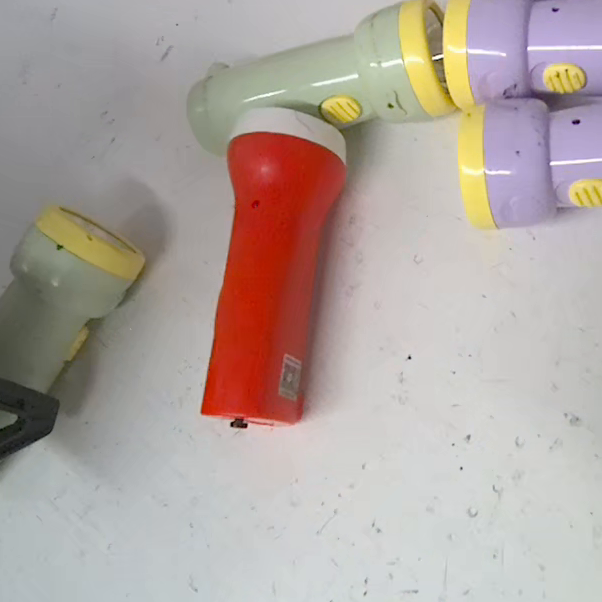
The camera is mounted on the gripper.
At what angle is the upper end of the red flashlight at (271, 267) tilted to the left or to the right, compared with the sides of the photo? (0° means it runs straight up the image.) Right by 7°.
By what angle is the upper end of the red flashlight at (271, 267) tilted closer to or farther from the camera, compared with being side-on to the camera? Farther by 10°.
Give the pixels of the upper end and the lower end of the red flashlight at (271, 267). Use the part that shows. (290, 109) and (252, 427)
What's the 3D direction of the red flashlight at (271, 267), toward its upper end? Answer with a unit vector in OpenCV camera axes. x=0.11, y=-0.98, z=0.14
